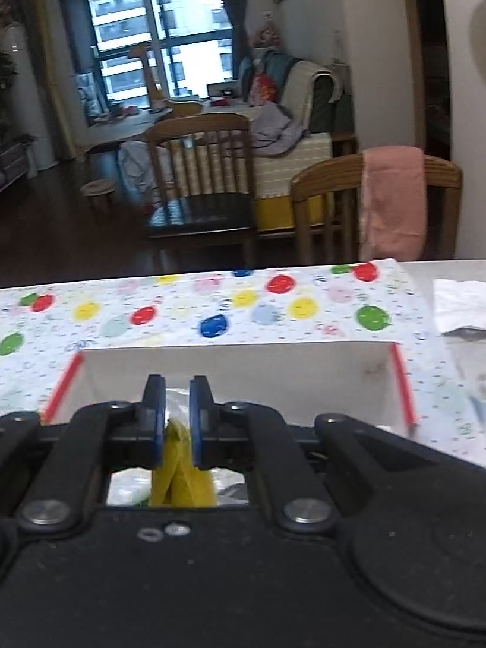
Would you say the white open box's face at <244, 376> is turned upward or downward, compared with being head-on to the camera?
Downward.
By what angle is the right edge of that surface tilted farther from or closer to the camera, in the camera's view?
6 degrees closer to the camera.
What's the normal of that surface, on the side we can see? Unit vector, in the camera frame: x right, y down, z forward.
(-0.08, 0.53, -0.85)
